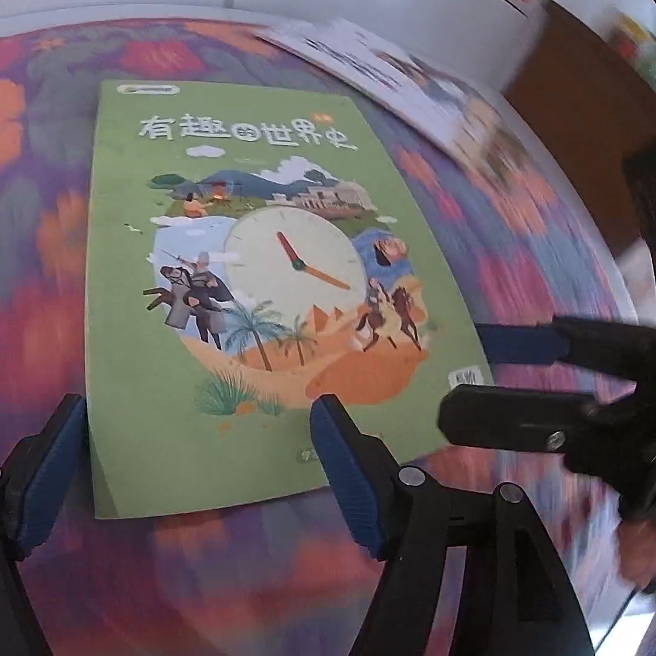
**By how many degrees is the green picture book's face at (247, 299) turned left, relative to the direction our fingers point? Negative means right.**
-7

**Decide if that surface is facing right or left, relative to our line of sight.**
Right

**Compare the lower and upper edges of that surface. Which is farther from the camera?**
Upper

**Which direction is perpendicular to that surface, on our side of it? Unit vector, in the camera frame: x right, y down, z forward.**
x=0.40, y=-0.40, z=-0.83

